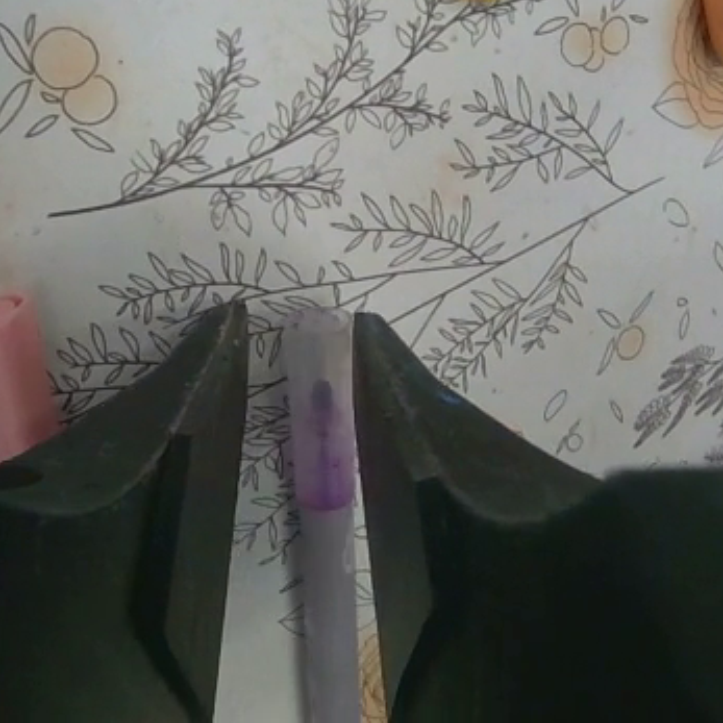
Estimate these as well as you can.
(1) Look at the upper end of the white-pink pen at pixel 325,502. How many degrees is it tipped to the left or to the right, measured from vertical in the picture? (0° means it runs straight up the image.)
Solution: 3 degrees to the left
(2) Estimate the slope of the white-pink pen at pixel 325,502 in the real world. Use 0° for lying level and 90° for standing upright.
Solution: 1 degree
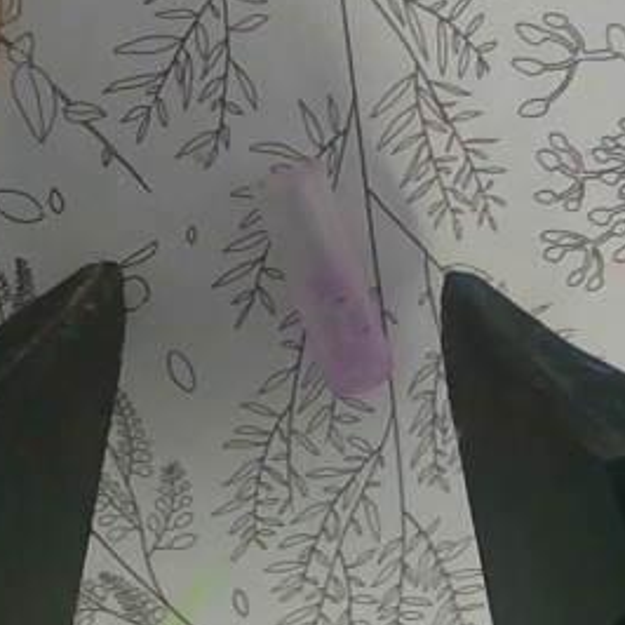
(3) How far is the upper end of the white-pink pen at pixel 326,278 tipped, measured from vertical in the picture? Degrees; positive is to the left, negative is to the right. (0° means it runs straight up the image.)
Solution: 21
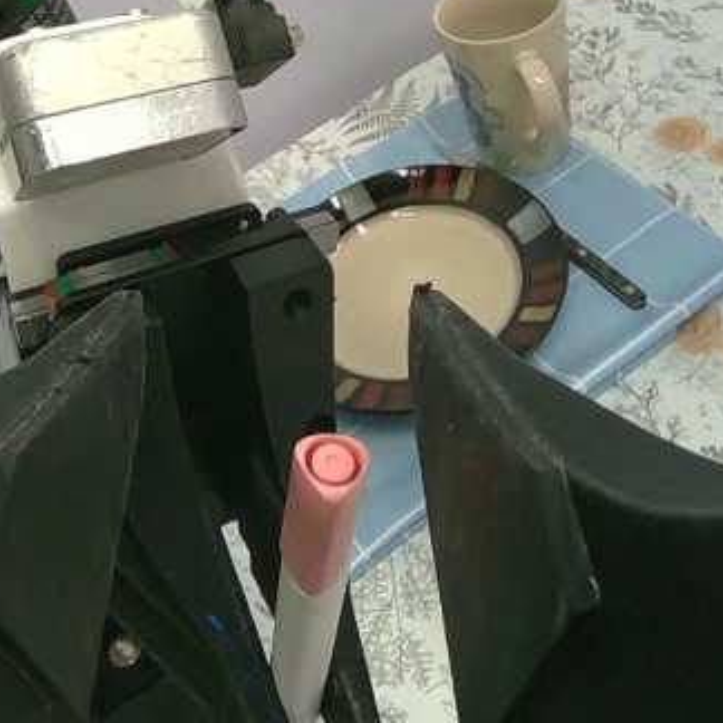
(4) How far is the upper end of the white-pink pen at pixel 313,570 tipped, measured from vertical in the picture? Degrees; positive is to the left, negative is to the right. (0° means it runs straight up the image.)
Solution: -9
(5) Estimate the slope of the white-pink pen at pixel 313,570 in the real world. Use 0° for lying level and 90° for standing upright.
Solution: 69 degrees
